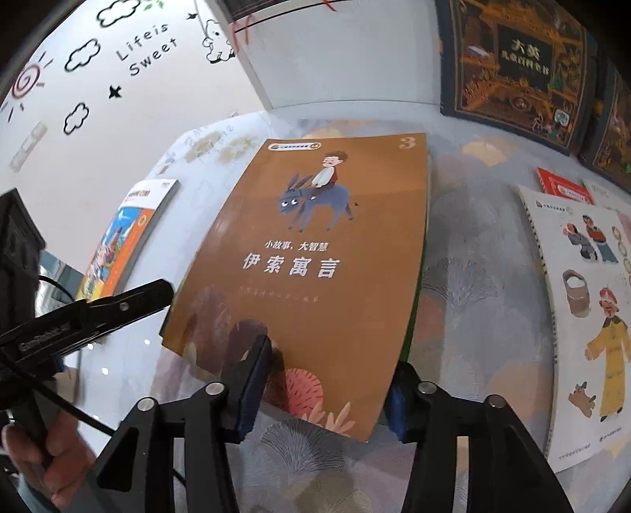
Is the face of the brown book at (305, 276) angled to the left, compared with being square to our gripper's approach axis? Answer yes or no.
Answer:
yes
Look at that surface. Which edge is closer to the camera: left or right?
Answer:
the right edge
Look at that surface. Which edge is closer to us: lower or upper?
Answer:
the lower edge
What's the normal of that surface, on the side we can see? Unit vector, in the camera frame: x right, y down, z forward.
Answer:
(-0.28, -0.50, -0.82)
